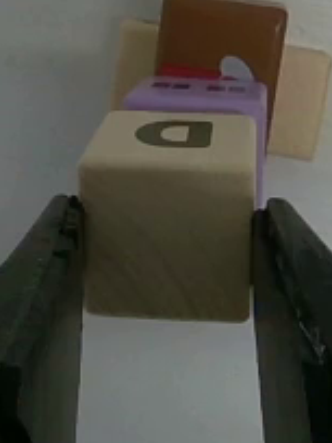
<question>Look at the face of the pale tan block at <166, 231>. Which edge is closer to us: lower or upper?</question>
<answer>Upper.</answer>
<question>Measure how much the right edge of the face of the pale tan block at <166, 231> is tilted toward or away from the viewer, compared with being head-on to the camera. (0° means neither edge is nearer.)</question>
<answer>Toward by 6°.</answer>
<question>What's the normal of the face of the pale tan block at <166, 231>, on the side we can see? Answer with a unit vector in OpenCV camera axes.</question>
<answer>x=-0.10, y=0.38, z=-0.92</answer>
